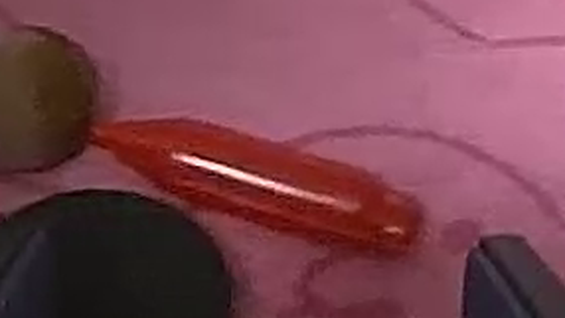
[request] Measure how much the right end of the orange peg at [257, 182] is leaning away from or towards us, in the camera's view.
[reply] Towards us by 13°
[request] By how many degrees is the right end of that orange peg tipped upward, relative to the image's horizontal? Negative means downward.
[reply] -17
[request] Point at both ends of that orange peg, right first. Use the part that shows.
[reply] [421, 230] and [94, 132]
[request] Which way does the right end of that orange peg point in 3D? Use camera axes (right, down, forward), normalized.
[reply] (0.94, 0.28, -0.21)
